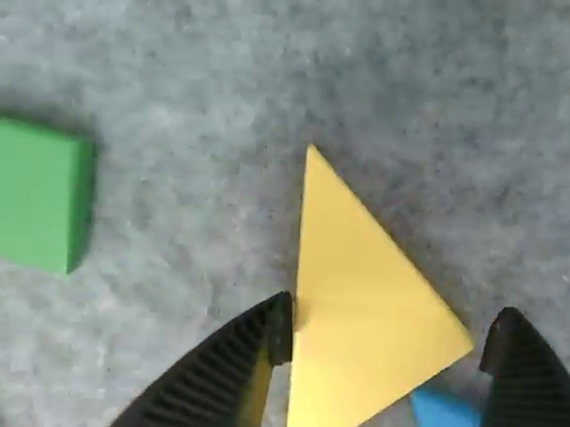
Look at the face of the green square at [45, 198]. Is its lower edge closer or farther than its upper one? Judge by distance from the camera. farther
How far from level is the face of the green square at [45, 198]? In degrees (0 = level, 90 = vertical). 2 deg
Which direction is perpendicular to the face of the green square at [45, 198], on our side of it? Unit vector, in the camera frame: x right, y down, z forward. x=-0.07, y=0.28, z=-0.96
